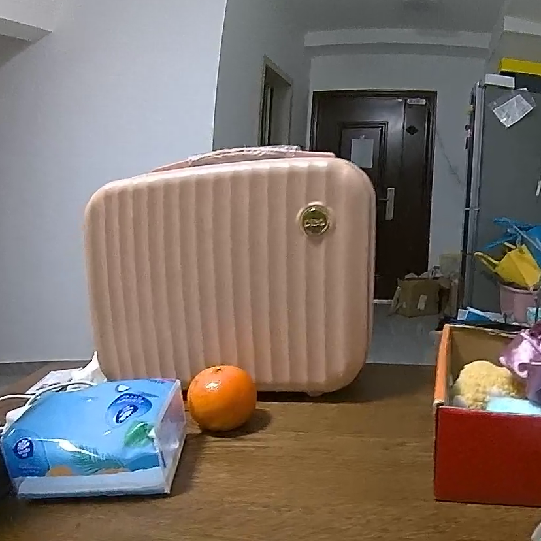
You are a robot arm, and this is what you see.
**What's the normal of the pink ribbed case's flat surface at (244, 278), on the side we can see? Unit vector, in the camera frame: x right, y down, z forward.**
(-0.25, 0.12, -0.96)

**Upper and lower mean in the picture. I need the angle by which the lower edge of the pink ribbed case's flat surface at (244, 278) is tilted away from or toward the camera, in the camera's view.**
8° away from the camera.

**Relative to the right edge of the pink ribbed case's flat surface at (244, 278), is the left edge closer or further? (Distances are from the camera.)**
Further.

